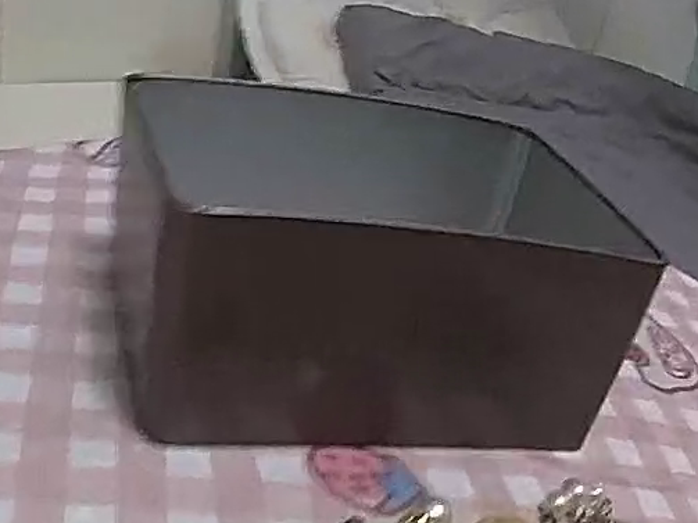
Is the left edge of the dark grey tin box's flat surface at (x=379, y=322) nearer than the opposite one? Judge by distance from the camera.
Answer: yep
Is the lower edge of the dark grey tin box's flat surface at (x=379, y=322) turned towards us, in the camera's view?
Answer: nope
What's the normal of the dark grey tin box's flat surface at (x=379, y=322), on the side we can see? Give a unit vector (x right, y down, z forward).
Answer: (0.31, 0.51, -0.80)
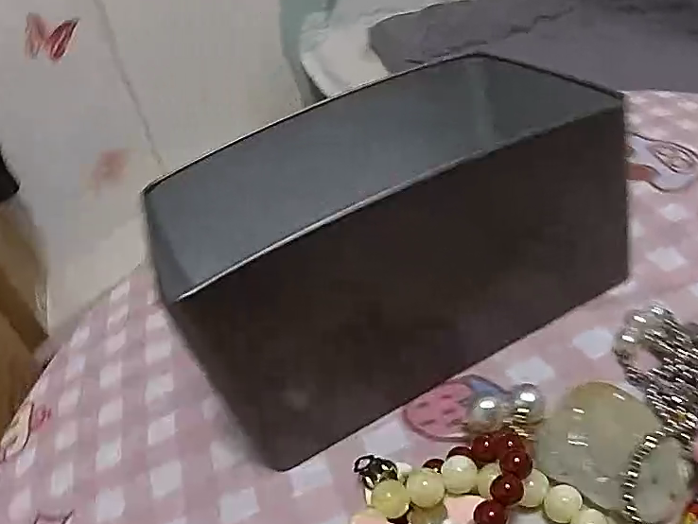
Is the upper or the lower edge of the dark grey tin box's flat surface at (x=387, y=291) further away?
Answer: lower
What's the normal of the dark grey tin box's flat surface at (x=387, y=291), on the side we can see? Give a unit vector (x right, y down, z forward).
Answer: (0.36, 0.42, -0.83)
